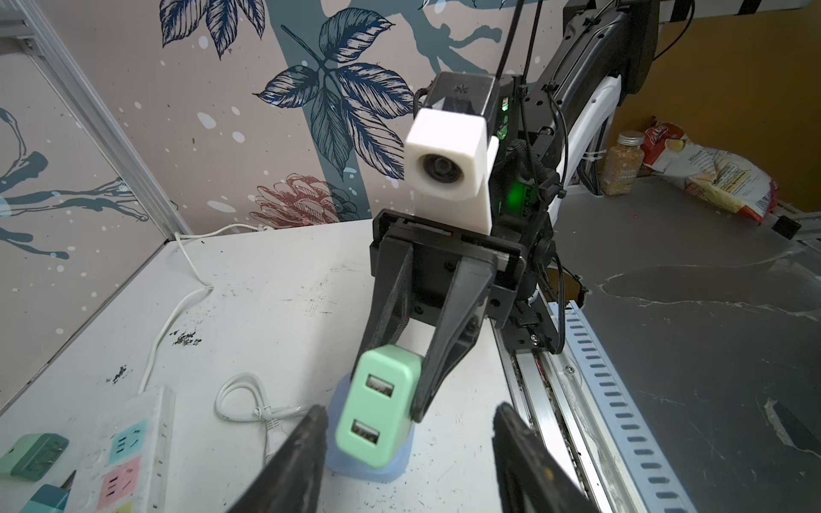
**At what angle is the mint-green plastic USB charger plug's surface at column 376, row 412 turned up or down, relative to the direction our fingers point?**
Up by 37 deg

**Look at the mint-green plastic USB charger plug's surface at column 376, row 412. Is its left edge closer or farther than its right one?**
Farther

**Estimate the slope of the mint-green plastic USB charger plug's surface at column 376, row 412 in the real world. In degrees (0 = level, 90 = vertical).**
40 deg

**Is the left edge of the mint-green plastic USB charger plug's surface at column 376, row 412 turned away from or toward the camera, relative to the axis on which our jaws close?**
Away from the camera

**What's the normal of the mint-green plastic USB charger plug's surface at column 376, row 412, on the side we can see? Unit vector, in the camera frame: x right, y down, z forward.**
(-0.21, -0.15, -0.97)

